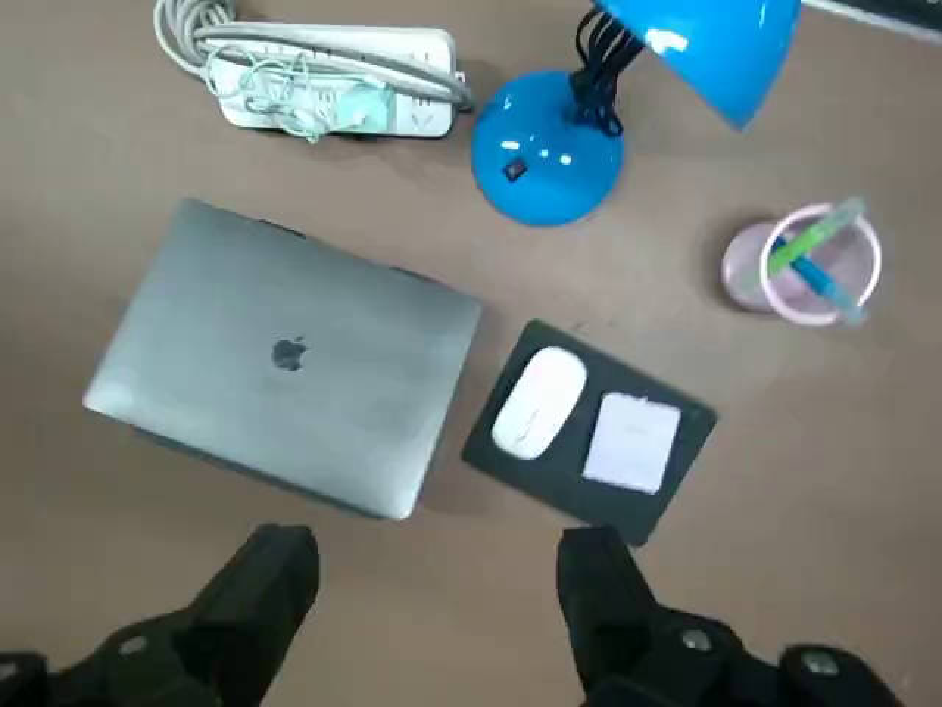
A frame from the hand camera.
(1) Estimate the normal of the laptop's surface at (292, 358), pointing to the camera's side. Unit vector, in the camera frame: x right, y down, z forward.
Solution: (0.04, -0.16, -0.99)
